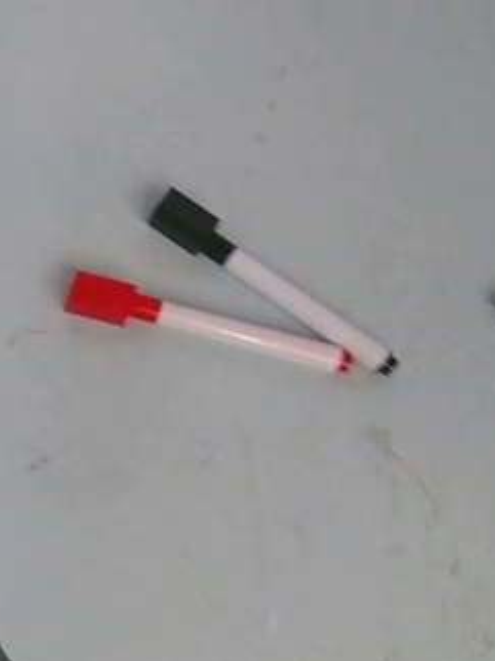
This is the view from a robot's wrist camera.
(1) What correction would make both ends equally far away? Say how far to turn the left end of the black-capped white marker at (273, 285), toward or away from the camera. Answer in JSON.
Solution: {"turn": "away", "degrees": 4}
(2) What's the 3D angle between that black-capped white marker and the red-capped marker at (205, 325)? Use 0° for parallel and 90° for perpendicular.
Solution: 22 deg
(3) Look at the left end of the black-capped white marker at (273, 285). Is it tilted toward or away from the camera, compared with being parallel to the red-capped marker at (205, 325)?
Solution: away
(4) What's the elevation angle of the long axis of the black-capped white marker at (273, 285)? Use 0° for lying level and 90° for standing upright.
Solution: 3 deg
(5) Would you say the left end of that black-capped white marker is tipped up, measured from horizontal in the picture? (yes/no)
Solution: yes
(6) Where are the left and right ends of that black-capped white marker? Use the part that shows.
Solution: (157, 206) and (394, 369)
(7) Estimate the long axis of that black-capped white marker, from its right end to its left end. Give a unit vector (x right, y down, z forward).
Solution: [-0.80, -0.59, -0.08]
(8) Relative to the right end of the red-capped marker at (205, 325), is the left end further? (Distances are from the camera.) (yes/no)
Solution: no
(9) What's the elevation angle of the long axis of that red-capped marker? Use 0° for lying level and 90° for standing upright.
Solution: 2 deg
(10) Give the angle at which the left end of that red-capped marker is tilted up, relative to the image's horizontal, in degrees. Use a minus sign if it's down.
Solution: 15
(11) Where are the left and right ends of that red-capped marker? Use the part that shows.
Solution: (68, 288) and (352, 363)
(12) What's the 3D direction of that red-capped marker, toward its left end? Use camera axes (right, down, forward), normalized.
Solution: [-0.93, -0.28, -0.24]
